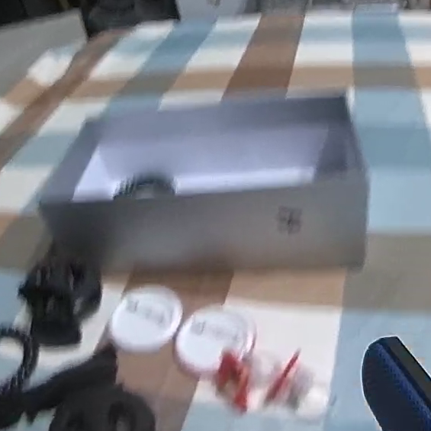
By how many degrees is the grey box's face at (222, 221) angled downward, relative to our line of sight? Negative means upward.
41
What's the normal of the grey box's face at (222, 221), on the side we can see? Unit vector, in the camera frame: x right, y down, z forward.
[-0.11, 0.65, -0.75]
